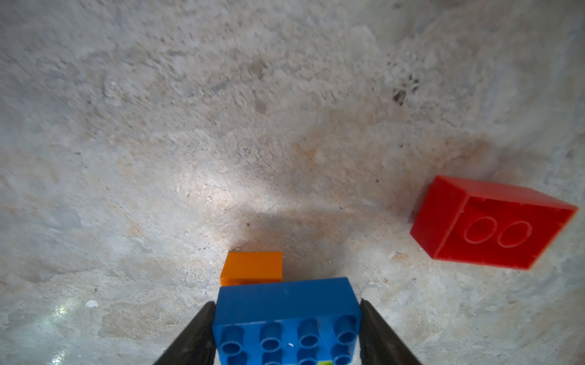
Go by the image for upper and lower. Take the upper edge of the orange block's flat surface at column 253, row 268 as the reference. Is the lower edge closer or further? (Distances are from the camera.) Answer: Closer.
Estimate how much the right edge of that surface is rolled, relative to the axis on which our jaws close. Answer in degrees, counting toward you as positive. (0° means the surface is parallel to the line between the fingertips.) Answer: 0
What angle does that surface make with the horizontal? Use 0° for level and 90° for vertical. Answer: 87°.
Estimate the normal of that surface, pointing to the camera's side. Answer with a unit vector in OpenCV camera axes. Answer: [0.02, -0.95, -0.30]
